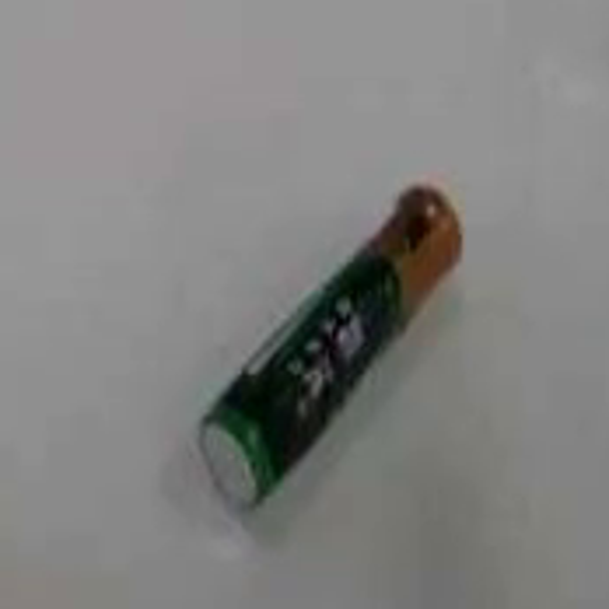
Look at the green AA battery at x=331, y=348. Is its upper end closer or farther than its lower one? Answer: farther
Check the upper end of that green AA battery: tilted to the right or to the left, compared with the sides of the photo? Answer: to the right
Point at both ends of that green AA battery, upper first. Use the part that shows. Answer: x=450, y=205 and x=216, y=488
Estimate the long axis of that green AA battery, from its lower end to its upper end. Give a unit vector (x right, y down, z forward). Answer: (0.61, -0.54, 0.58)
